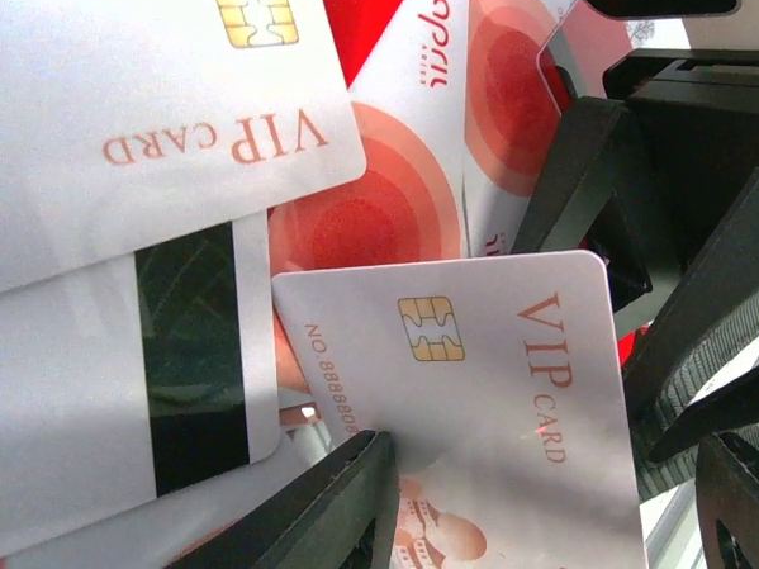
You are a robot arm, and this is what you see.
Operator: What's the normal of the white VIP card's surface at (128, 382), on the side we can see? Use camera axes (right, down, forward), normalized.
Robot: x=0.63, y=0.08, z=-0.77
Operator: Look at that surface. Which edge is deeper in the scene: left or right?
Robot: right
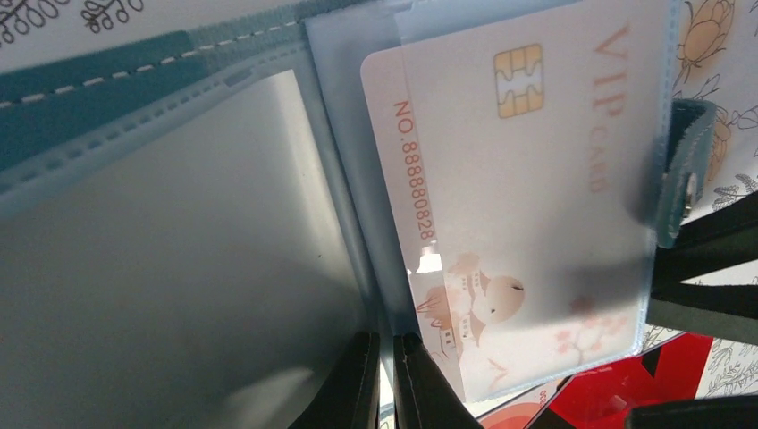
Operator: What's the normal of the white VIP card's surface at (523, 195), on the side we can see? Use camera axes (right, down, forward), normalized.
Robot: x=0.18, y=0.38, z=-0.91
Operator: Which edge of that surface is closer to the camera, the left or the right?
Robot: left
